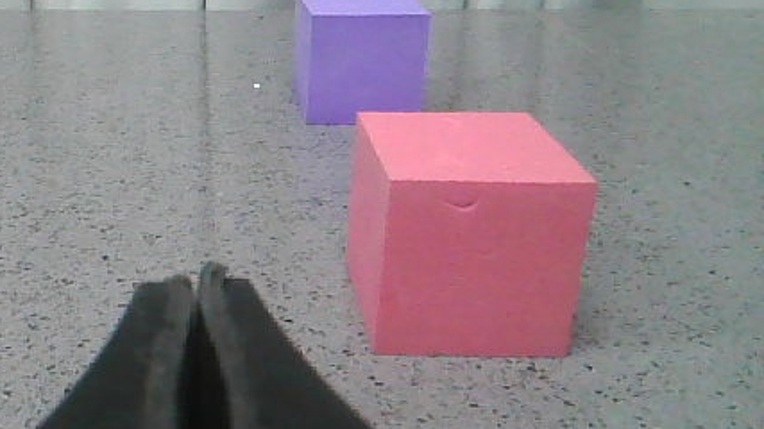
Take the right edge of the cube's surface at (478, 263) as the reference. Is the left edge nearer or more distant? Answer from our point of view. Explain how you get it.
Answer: Normal (right, down, forward): (0.15, 0.44, -0.88)
Result: Nearer
